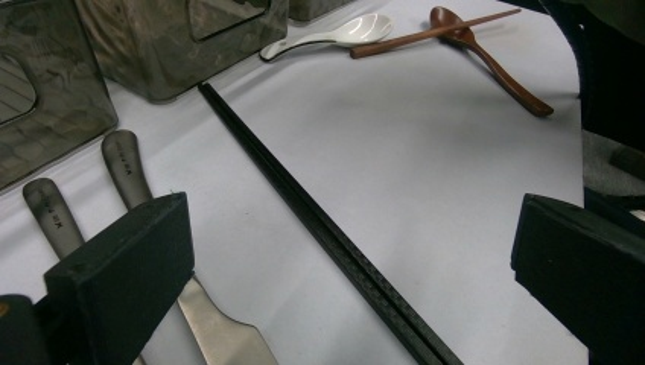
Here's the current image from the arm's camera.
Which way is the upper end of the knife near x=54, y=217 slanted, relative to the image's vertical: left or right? left
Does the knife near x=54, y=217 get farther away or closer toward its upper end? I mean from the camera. farther away
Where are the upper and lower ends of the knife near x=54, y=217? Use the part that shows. x=35, y=179 and x=72, y=253
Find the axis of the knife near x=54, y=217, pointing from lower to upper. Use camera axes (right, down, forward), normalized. [-0.68, -0.59, 0.44]
